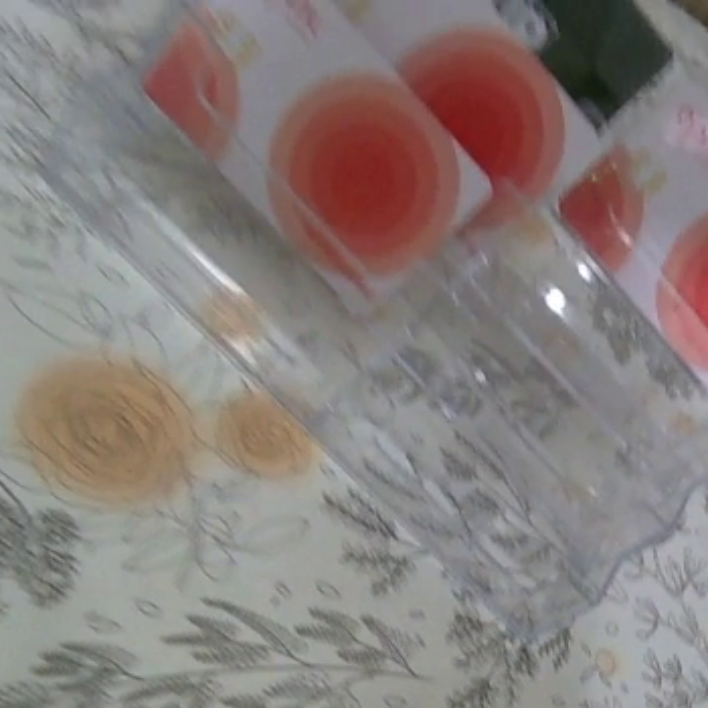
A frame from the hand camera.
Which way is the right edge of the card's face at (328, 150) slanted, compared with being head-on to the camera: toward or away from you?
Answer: Toward me.
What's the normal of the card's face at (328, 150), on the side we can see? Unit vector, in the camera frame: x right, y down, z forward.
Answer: x=-0.23, y=0.19, z=-0.96
